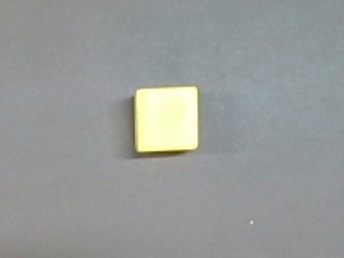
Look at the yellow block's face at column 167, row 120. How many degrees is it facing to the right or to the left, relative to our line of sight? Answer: 2° right
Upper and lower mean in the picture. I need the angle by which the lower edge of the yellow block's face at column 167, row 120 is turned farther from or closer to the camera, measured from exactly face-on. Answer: 1° closer
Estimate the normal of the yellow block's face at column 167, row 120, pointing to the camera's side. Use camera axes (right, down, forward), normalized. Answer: x=0.04, y=-0.01, z=-1.00
